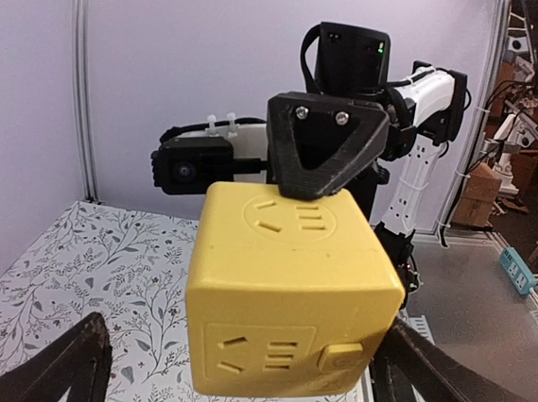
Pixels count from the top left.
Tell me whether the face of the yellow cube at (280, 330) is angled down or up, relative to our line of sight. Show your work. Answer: Normal (right, down, forward): [0.04, 0.44, -0.90]
Result: down
